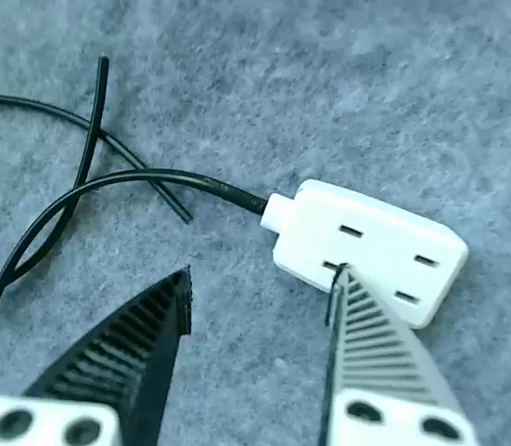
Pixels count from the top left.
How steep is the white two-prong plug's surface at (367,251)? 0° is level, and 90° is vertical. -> 5 degrees
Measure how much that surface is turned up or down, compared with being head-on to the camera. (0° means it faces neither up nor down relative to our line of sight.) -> 16 degrees down
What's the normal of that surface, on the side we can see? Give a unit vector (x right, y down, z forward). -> (-0.14, 0.21, -0.97)
